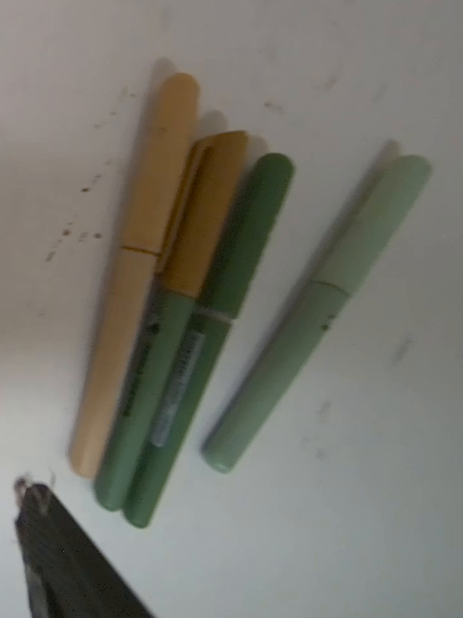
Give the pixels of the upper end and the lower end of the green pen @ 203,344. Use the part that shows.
278,153 and 132,524
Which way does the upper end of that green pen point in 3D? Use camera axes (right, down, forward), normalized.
[0.34, -0.94, 0.11]
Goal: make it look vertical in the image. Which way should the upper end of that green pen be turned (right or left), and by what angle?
turn it left by 21°
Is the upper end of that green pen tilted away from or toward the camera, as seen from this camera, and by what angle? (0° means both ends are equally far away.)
away by 2°
